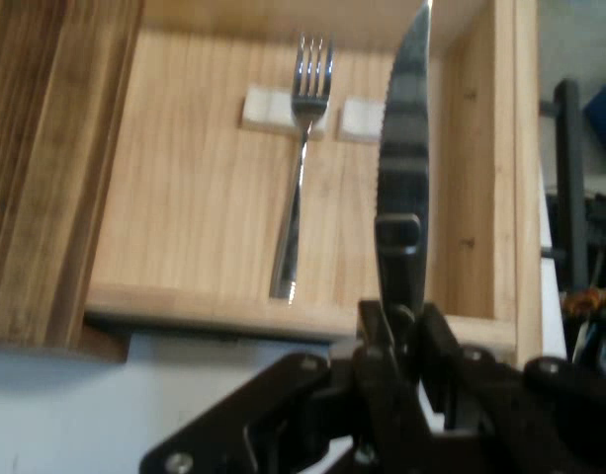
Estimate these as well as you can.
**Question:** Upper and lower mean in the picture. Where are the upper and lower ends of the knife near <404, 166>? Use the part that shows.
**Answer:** <412, 1> and <398, 319>

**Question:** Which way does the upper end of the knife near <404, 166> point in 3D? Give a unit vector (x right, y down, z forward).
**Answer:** [0.03, -1.00, -0.04]

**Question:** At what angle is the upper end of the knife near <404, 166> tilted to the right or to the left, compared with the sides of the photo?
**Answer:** To the right by 2 deg.

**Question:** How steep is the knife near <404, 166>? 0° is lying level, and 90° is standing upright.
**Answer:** 19 deg.

